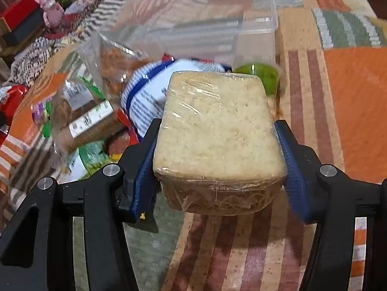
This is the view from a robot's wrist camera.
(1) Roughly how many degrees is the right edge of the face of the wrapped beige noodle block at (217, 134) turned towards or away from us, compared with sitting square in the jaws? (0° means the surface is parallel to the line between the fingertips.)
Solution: 4° away
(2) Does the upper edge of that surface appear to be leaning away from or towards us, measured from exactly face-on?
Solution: away
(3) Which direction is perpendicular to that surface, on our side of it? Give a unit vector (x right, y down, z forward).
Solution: (0.01, -0.59, -0.81)
